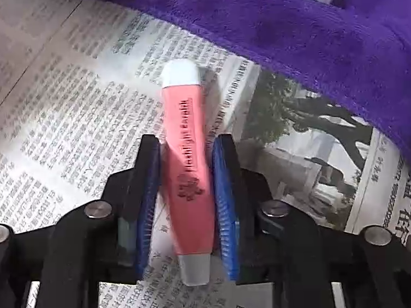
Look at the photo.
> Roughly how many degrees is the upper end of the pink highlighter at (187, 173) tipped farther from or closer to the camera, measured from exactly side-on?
Farther from the camera by 10°
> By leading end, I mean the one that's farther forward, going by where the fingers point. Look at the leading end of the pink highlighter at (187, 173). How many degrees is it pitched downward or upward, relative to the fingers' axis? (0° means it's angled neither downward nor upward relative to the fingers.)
Upward by 47°
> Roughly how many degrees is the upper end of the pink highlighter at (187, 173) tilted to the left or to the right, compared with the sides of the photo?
To the left by 4°
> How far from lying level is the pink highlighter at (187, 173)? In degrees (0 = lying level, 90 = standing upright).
6°
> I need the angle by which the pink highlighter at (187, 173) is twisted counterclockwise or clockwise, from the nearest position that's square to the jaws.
Counterclockwise by 5°
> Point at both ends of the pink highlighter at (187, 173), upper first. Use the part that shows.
(179, 59) and (195, 285)
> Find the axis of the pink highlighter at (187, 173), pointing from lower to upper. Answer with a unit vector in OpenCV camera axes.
(-0.08, -0.98, 0.21)
